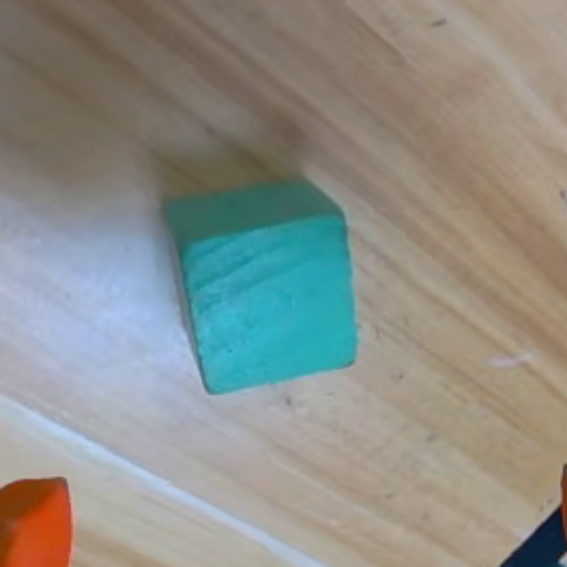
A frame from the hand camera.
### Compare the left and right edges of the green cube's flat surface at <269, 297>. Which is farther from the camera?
the right edge

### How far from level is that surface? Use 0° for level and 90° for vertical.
1°

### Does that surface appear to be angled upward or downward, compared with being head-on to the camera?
downward

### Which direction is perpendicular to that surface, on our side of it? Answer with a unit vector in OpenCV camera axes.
(0.23, 0.29, -0.93)

